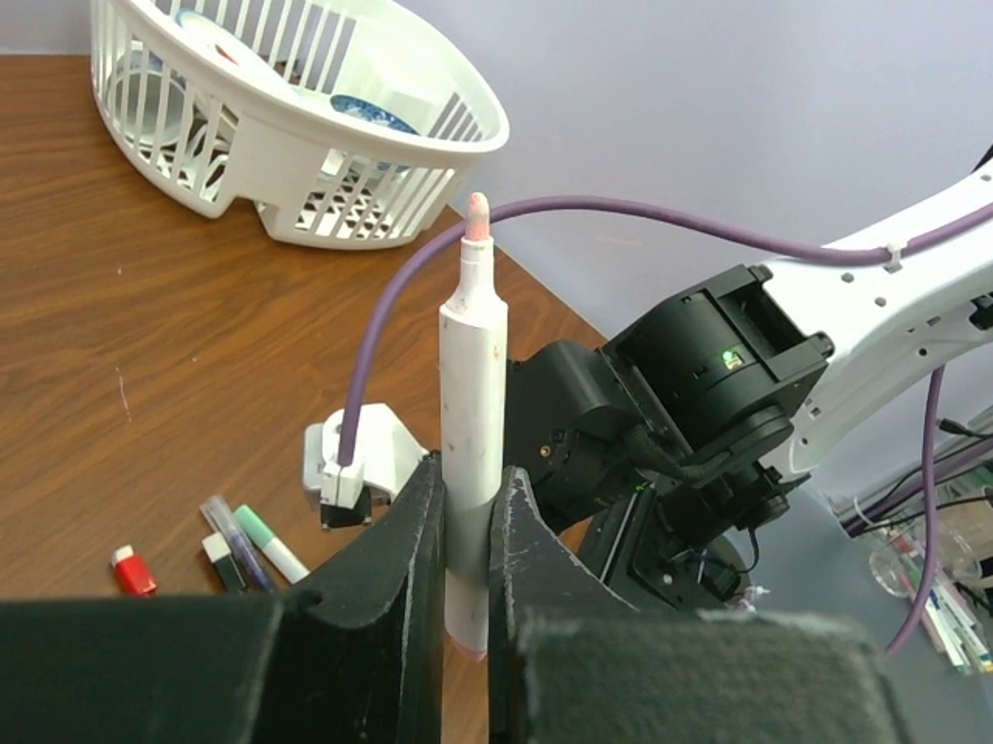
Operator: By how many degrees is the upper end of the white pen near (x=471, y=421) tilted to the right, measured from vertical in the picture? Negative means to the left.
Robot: 1
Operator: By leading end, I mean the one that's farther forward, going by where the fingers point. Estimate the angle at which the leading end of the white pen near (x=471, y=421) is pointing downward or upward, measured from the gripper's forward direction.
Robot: up by 66 degrees
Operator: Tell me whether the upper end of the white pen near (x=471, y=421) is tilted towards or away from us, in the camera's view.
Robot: towards
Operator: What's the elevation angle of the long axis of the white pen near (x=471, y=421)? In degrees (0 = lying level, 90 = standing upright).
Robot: 56 degrees
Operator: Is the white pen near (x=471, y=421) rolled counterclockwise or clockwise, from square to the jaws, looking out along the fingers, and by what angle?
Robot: CW by 2 degrees
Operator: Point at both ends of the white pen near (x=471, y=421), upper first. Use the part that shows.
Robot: (x=477, y=194) and (x=466, y=659)
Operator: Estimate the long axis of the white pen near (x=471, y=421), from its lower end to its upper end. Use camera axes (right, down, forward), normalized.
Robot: x=0.04, y=-0.92, z=-0.40
